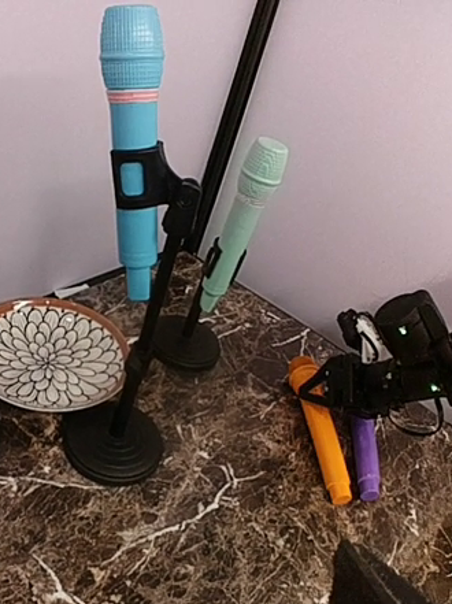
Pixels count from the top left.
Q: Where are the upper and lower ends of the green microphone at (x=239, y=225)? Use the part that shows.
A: (x=274, y=139) and (x=203, y=310)
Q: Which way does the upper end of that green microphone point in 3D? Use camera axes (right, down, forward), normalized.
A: [0.33, -0.71, -0.62]
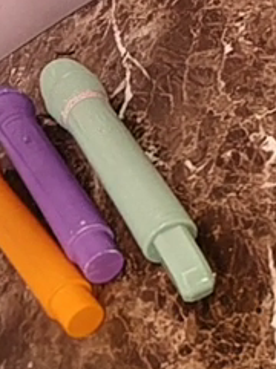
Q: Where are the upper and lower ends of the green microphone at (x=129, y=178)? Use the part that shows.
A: (x=50, y=63) and (x=203, y=298)
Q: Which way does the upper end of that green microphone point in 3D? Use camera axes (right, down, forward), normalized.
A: [-0.40, -0.62, 0.68]
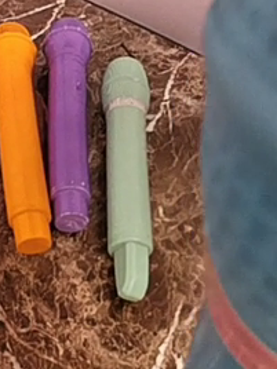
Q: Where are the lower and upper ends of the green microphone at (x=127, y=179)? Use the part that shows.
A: (x=134, y=301) and (x=124, y=58)
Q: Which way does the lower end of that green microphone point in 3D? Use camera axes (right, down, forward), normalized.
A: [0.05, 0.80, -0.59]
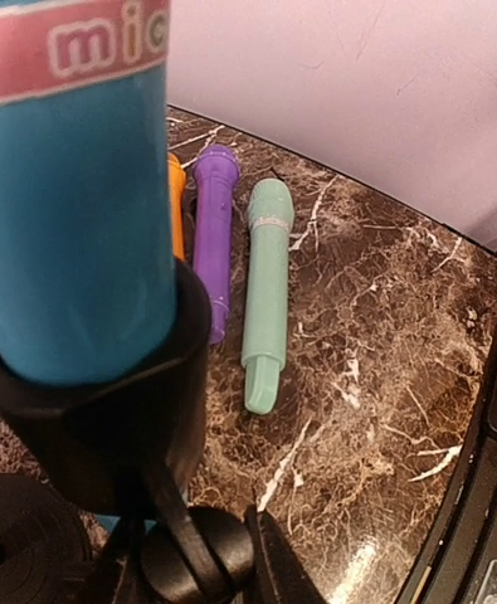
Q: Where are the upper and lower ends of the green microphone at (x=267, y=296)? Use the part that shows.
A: (x=270, y=179) and (x=261, y=413)
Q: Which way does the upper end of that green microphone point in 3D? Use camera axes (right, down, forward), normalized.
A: [0.06, -0.80, 0.59]
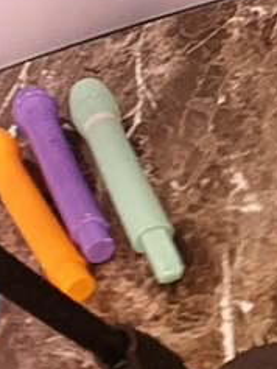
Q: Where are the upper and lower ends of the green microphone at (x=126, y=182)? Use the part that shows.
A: (x=80, y=81) and (x=174, y=282)
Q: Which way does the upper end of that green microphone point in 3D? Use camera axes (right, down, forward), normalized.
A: [-0.33, -0.66, 0.67]
